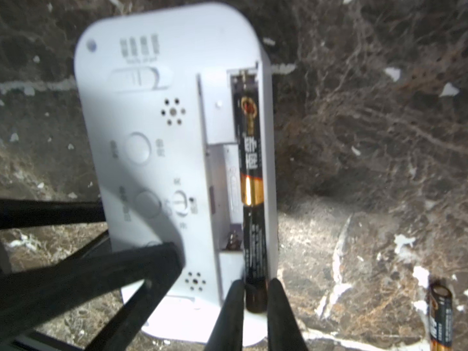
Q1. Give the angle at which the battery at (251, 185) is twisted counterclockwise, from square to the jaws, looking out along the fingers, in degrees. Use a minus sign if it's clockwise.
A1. 4

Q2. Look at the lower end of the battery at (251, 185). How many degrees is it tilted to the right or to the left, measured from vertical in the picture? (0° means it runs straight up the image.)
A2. 4 deg to the right

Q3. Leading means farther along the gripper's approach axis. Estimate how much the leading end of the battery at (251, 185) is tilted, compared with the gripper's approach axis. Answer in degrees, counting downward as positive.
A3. -74

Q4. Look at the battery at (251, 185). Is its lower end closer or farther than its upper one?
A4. farther

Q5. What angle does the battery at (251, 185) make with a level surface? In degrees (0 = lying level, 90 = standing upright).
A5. 2 deg

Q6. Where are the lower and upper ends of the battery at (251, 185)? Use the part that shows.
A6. (259, 312) and (244, 71)

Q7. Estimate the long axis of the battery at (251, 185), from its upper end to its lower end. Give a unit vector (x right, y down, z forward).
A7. [0.08, 0.97, 0.24]

